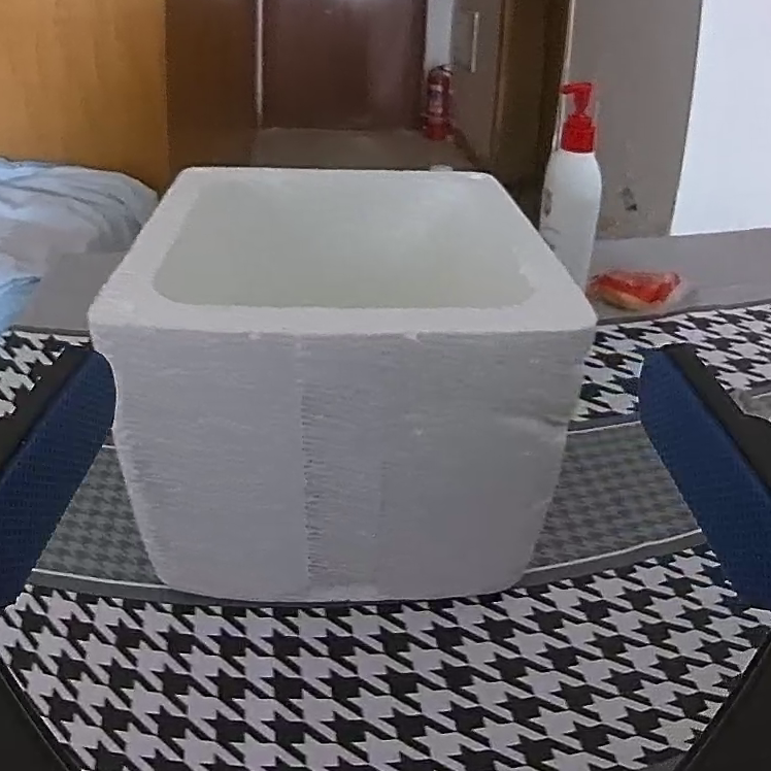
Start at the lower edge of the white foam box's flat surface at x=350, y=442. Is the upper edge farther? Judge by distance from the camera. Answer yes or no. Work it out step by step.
Normal (right, down, forward): (0.09, 0.61, -0.79)
Result: No.

